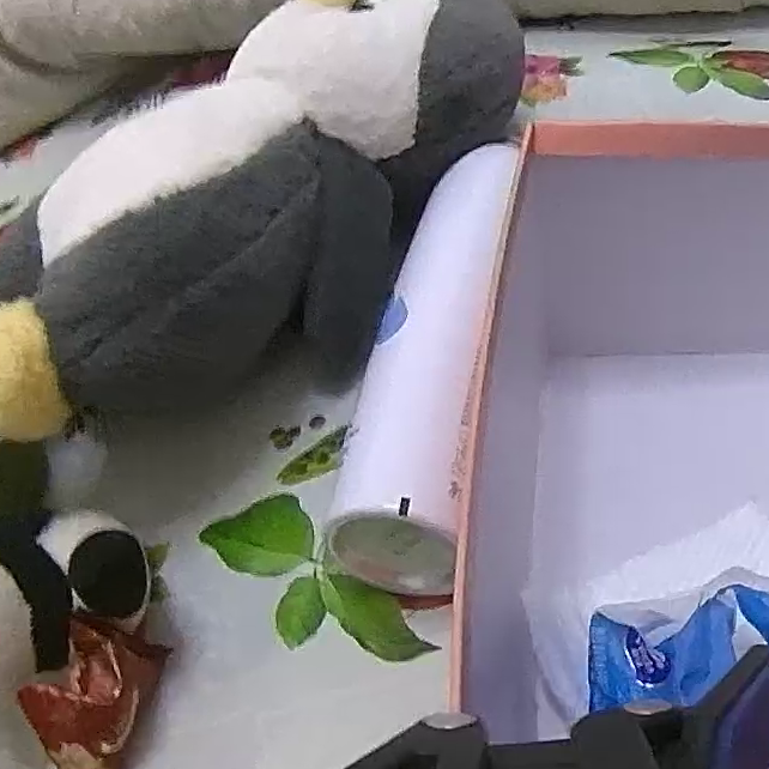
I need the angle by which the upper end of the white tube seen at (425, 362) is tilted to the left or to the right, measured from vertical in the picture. right by 13 deg
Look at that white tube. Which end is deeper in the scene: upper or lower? upper
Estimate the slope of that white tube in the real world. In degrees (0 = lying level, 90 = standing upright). 0 deg
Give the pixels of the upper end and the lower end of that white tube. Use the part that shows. (490, 139) and (383, 590)
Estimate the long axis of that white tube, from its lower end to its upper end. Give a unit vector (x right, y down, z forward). (0.20, -0.77, 0.61)
